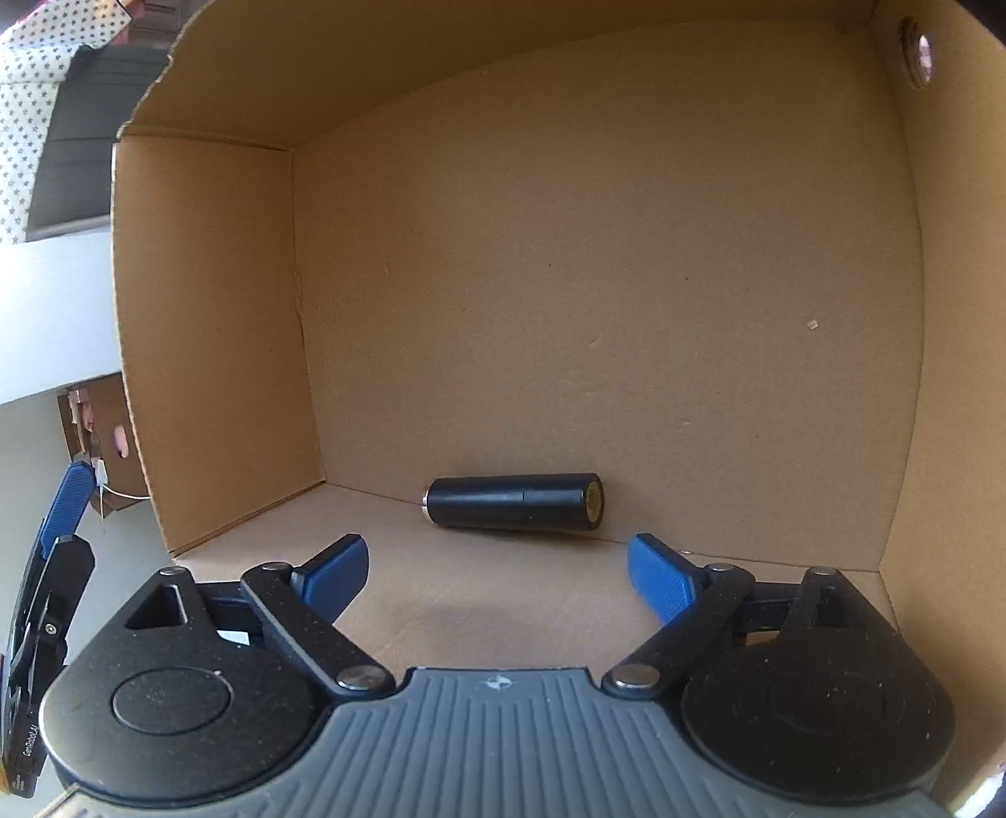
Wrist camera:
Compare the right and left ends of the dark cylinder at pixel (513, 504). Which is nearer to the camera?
Right.

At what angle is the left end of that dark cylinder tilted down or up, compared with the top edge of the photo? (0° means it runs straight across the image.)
1° down.

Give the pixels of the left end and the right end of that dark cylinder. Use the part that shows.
(422, 505) and (603, 500)

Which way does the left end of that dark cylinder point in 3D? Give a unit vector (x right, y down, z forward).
[-0.91, 0.10, 0.39]

